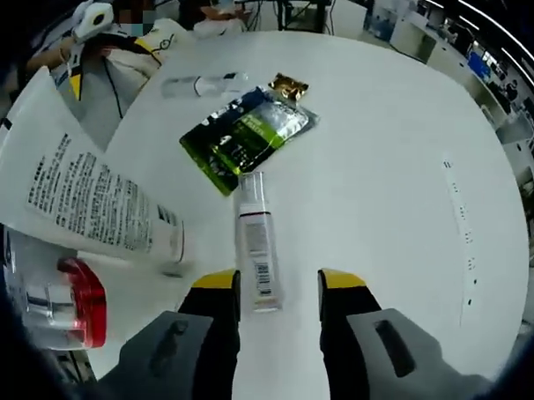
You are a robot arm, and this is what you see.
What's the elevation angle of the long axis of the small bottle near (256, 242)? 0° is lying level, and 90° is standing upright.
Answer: 1°
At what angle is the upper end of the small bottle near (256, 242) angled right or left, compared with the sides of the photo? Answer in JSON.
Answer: {"direction": "left", "degrees": 6}
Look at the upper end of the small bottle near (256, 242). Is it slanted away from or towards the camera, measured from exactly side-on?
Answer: away
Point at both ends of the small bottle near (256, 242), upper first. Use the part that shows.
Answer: (251, 172) and (265, 311)
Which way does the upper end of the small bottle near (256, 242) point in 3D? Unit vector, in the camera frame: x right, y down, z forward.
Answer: [-0.10, -0.92, 0.38]
